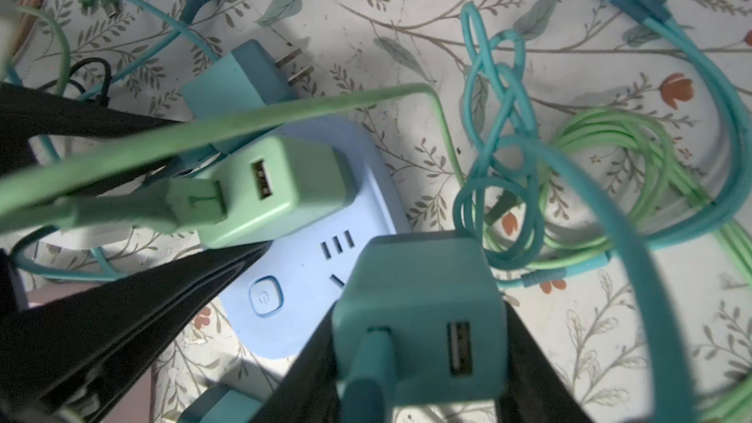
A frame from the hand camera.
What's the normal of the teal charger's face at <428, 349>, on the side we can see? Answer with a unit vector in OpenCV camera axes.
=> (-0.18, 0.29, -0.94)
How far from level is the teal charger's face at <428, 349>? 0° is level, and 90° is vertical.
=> 11°
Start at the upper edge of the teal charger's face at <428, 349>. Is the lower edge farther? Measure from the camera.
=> yes
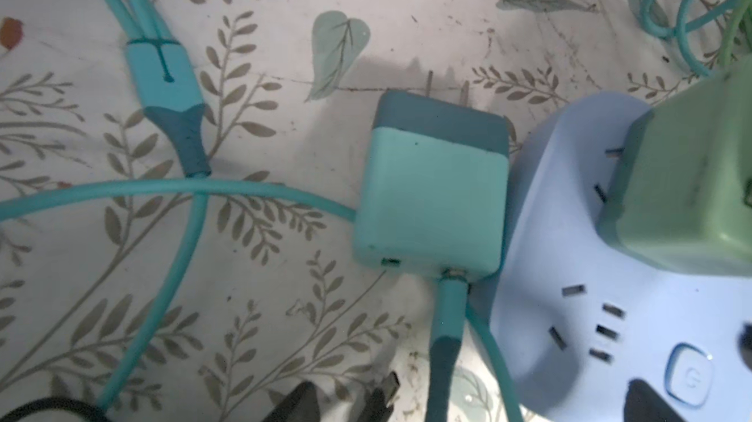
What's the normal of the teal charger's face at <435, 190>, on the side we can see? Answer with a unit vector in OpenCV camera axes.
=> (0.04, -0.12, -0.99)
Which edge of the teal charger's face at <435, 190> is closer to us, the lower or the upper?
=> lower
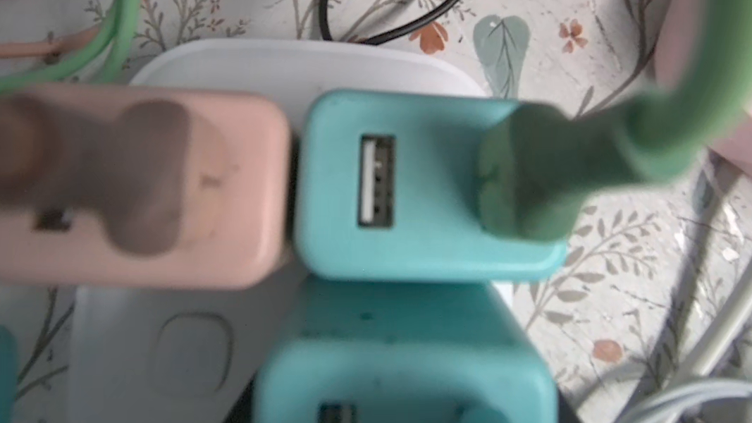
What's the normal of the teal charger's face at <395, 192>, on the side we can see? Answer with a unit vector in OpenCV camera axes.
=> (0.03, 0.00, -1.00)
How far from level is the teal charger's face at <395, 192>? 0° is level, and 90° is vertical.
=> 3°
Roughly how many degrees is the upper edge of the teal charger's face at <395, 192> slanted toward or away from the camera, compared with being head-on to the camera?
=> away by 2°
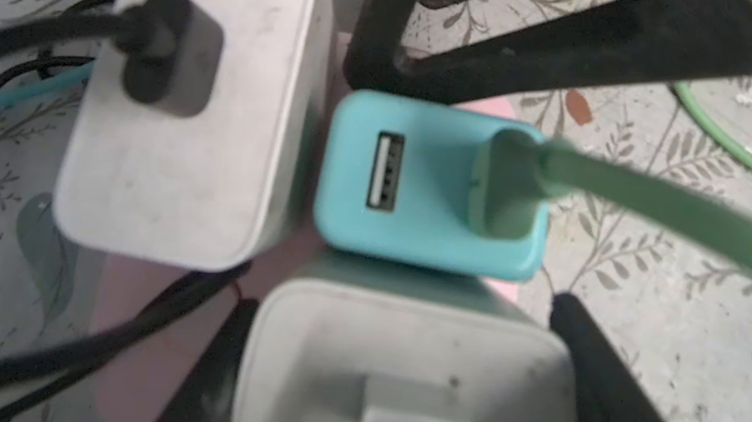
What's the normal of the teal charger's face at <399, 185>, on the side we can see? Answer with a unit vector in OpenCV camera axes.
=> (-0.05, 0.02, -1.00)
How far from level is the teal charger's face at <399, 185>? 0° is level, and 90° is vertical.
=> 4°
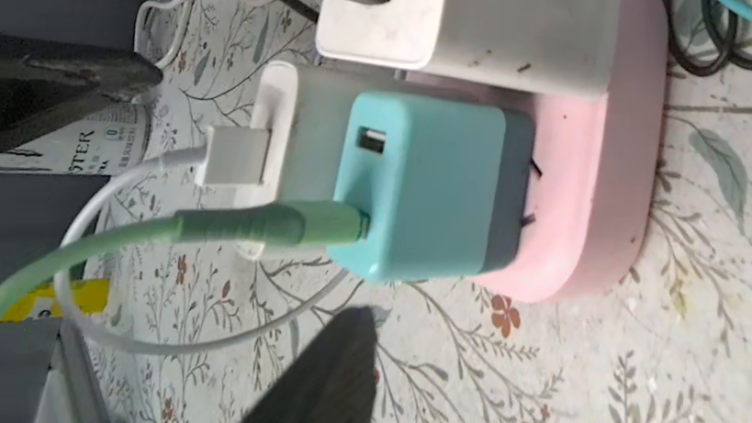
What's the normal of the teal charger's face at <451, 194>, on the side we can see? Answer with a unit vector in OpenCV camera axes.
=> (0.49, 0.25, -0.84)
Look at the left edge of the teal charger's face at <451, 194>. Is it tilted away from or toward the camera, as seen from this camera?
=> toward
